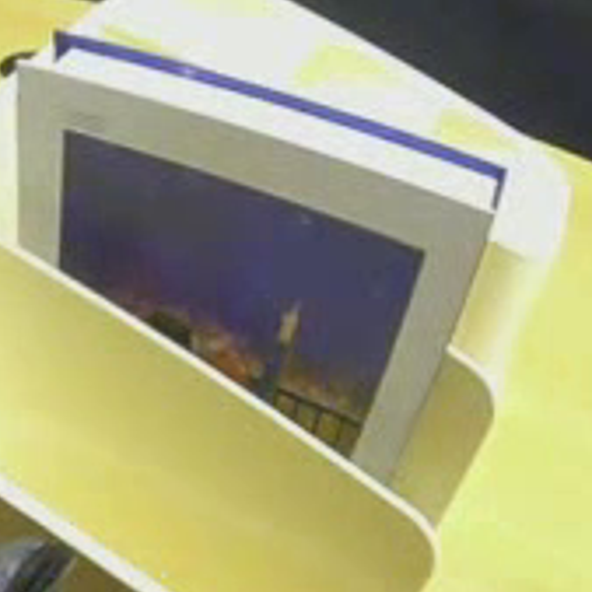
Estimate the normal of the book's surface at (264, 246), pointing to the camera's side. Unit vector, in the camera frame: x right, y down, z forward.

x=-0.29, y=0.51, z=-0.81

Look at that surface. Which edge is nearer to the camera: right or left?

right

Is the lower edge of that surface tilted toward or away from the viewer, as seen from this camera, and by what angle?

30° away

